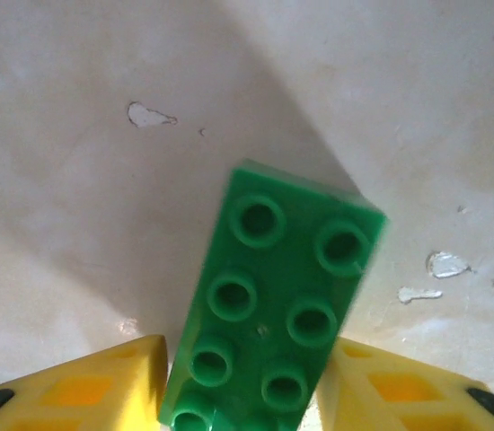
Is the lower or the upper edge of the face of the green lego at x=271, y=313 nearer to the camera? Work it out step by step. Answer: Normal (right, down, forward): (-0.12, 0.24, -0.96)
Result: upper
